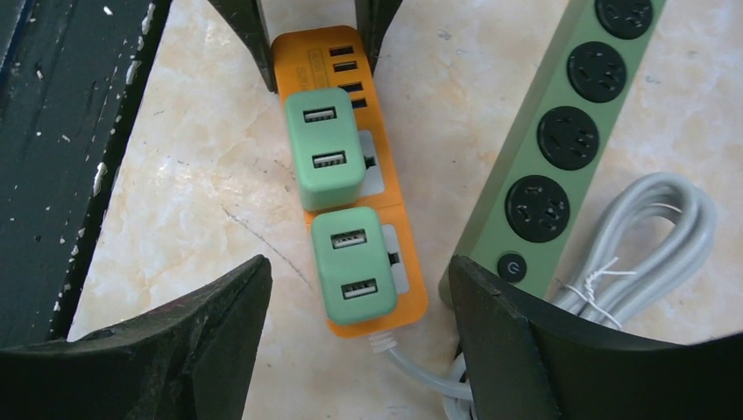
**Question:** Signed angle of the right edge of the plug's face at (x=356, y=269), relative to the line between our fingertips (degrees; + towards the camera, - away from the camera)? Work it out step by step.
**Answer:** Normal (right, down, forward): x=0.16, y=-0.09, z=-0.98
Line between the fingertips: x=1.00, y=0.01, z=0.01
Result: -9

